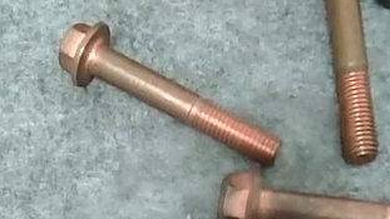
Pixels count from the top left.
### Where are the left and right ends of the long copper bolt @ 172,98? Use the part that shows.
63,38 and 276,155

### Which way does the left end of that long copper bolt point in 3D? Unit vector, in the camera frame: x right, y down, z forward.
x=-0.87, y=-0.47, z=0.18

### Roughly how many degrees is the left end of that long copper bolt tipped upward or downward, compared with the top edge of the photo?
Up by 29°

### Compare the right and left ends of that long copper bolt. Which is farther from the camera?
Left

